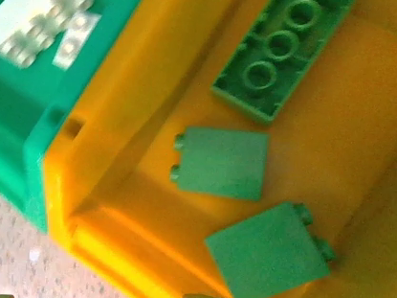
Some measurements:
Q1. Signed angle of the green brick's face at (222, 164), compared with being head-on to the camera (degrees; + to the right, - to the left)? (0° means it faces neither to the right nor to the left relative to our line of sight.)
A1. -1

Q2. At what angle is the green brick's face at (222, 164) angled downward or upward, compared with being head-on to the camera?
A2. 5 degrees up

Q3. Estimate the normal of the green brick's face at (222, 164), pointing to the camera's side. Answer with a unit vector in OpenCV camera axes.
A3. (-0.08, -0.13, -0.99)

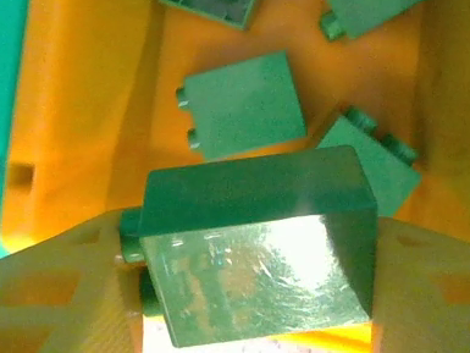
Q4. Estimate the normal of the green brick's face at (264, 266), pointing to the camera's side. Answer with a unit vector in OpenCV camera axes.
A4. (0.00, 0.55, -0.83)

